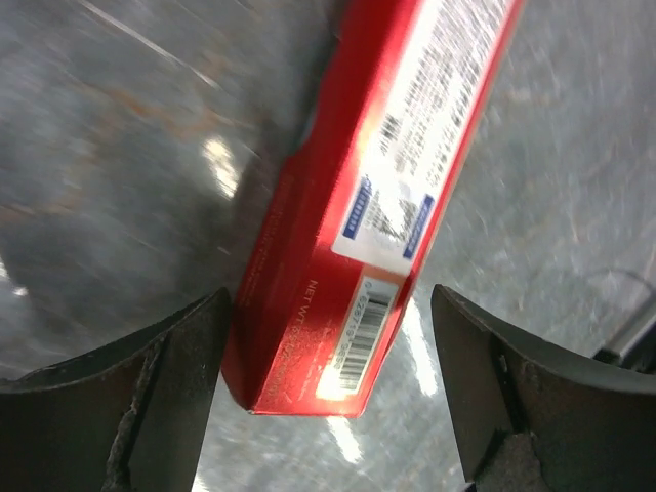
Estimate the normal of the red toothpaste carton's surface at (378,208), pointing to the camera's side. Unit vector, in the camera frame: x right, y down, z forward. [0.50, 0.22, -0.84]
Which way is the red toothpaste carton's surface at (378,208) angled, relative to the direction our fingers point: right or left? Right.
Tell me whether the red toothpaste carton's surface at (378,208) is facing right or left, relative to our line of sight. Right.
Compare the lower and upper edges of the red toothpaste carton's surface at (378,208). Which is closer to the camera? The upper edge.
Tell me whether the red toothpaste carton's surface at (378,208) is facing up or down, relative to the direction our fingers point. Up.
